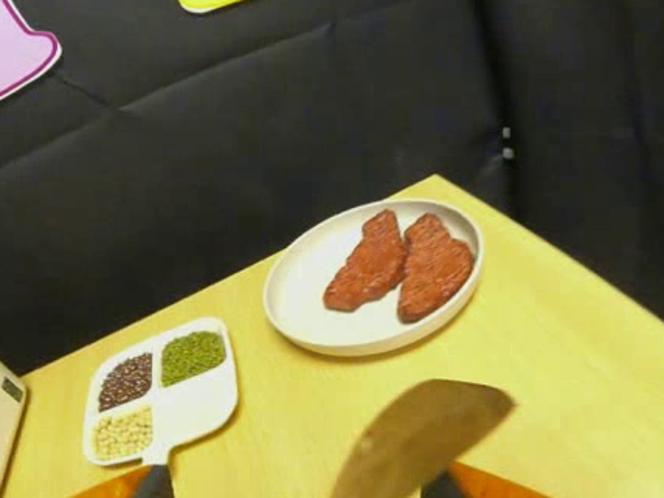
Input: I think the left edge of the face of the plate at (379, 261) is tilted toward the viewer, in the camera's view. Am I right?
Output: No.
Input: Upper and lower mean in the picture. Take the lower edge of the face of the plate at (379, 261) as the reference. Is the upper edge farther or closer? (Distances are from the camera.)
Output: Farther.
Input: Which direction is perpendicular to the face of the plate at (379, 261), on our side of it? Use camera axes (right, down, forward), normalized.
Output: [-0.43, -0.70, -0.57]
